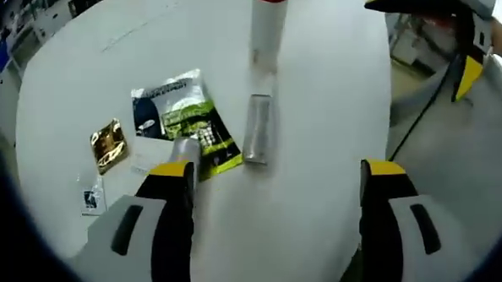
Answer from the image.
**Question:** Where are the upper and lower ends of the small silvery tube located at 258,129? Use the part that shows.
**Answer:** 260,94 and 256,163

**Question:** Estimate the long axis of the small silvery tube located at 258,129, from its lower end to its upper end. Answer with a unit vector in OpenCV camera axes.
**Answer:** x=0.07, y=-0.91, z=0.41

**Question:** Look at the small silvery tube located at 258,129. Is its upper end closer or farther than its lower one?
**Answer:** Farther

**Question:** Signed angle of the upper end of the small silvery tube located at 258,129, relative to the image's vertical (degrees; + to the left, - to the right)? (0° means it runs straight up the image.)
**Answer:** -3

